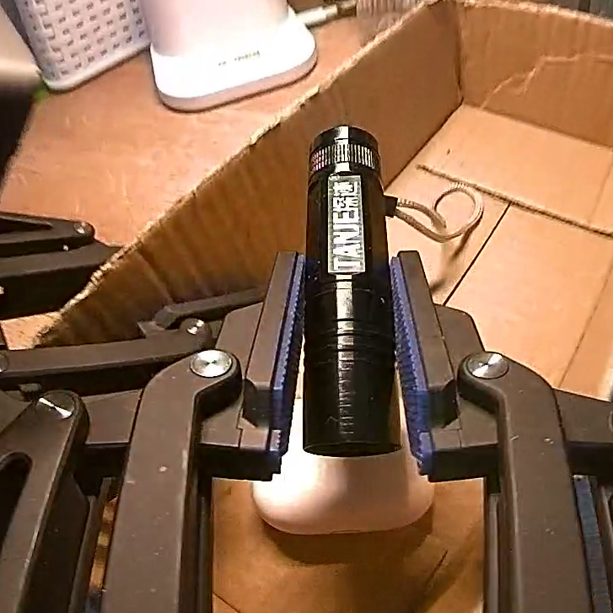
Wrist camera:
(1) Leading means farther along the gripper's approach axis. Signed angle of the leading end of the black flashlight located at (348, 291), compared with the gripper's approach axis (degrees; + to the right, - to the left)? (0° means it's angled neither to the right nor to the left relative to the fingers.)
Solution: 0
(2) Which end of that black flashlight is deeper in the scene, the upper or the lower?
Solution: upper
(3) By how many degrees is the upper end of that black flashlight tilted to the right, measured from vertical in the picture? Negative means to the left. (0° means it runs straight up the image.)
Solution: 0
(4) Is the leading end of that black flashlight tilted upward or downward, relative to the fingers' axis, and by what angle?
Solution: up by 31°
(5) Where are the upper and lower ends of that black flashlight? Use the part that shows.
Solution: (347, 125) and (348, 455)
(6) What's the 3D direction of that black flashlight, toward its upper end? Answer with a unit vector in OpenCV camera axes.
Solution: x=0.04, y=-0.91, z=0.41
